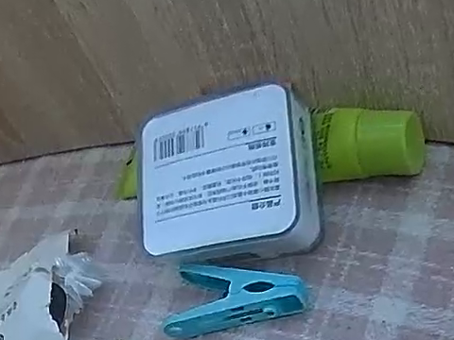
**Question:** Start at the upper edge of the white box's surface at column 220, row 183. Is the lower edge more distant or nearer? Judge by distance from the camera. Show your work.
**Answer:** Normal (right, down, forward): [-0.48, -0.35, -0.81]
Result: Nearer

